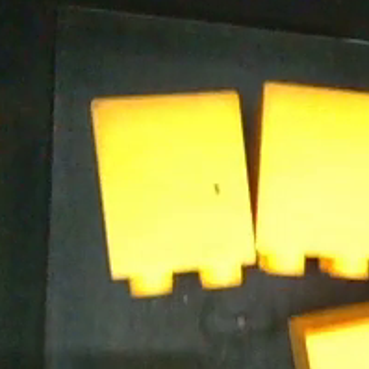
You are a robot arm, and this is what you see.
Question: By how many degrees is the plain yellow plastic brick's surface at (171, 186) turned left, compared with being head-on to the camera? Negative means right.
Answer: 2

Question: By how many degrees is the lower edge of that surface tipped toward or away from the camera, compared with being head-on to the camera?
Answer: toward by 3 degrees

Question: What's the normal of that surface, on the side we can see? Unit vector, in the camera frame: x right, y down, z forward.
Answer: x=-0.01, y=-0.06, z=-1.00

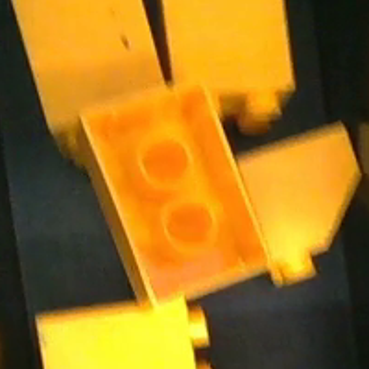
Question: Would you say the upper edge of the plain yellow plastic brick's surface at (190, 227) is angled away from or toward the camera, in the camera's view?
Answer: away

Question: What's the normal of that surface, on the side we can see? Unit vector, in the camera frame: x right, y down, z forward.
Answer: x=0.08, y=-0.25, z=-0.97

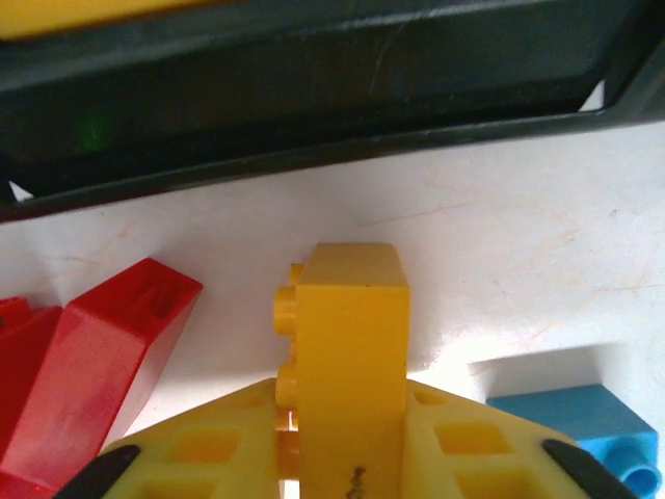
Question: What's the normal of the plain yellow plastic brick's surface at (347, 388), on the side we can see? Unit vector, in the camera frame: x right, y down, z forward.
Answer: x=-0.05, y=0.16, z=-0.99

